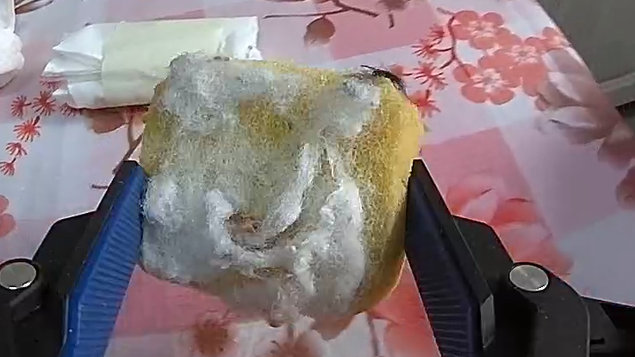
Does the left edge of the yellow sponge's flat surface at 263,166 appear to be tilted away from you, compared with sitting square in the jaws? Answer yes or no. Yes
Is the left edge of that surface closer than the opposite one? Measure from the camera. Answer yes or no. No
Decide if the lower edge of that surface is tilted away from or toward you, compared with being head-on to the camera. Toward
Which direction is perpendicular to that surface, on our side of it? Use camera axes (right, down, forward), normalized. x=-0.17, y=-0.22, z=-0.96
